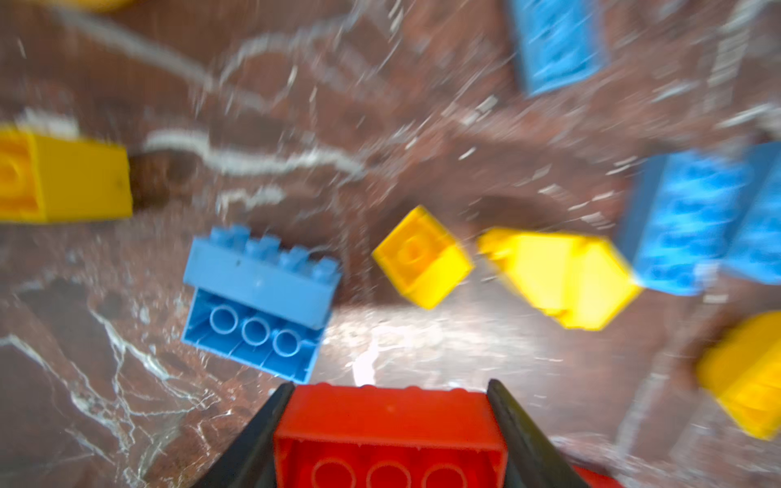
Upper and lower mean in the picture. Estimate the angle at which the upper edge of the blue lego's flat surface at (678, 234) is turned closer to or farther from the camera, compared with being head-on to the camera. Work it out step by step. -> Normal (right, down, forward): [0.00, 0.11, -0.99]
Result: Closer by 7°.
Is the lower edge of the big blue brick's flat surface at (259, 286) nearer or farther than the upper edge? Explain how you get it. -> Normal (right, down, forward): [0.05, 0.11, -0.99]
Result: Farther.
